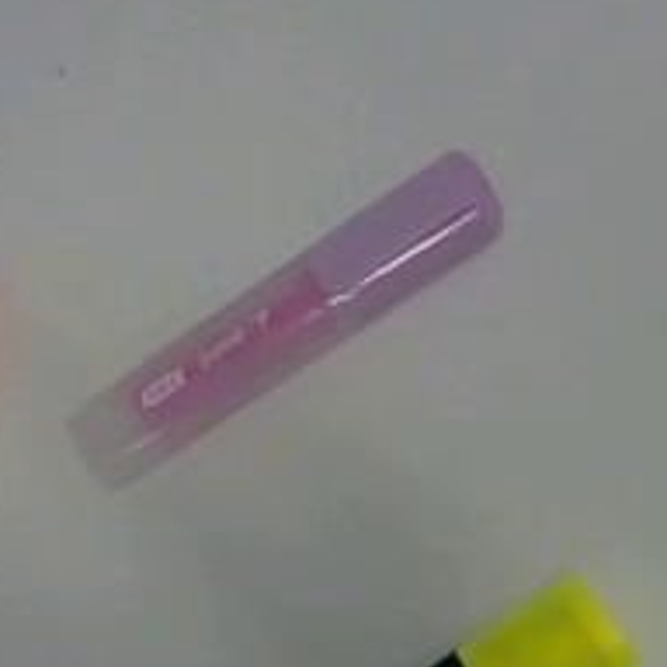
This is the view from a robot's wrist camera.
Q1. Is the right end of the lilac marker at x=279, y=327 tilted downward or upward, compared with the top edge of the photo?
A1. Upward.

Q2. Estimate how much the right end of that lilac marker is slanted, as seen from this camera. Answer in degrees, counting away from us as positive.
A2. -2

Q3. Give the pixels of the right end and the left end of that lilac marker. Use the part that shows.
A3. x=492, y=187 and x=85, y=456

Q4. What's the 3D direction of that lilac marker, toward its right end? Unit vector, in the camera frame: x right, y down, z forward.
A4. x=0.85, y=-0.53, z=0.00

